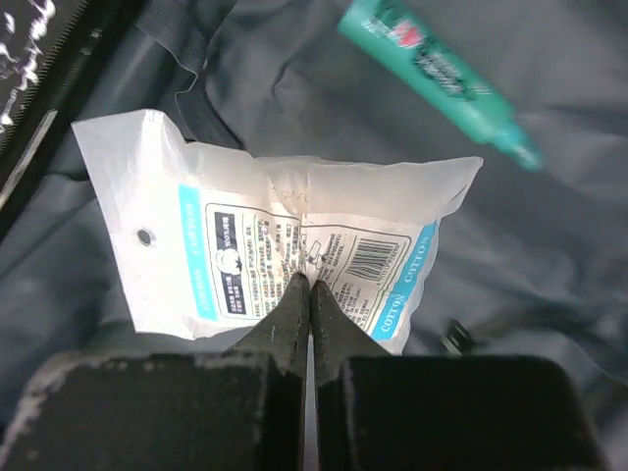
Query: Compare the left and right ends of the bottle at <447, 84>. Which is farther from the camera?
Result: right
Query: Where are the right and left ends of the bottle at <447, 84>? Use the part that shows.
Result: <542, 166> and <351, 2>
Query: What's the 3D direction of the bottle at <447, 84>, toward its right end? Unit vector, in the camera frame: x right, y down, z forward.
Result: x=0.81, y=0.55, z=0.20
